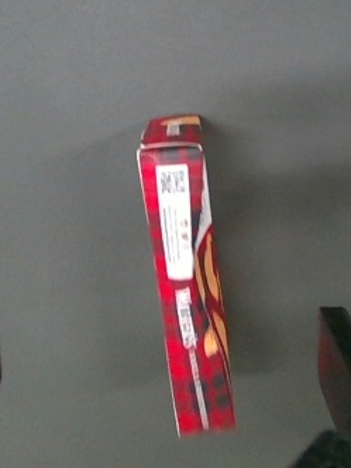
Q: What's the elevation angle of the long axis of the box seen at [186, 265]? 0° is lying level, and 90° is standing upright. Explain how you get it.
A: Ends: lower [209, 431]; upper [165, 117]
Axis, upper to lower (right, down, forward): [0.13, 0.86, 0.49]
Up: [-0.05, 0.40, -0.92]
Result: 6°.
